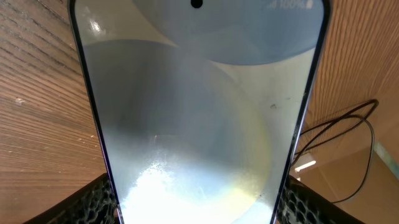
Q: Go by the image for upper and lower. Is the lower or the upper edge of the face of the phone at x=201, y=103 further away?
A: Lower
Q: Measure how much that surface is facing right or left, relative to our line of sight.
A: 1° left
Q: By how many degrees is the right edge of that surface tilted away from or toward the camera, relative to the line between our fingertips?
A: 1° toward
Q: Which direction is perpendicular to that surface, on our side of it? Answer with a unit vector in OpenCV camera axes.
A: [-0.03, 0.42, -0.91]
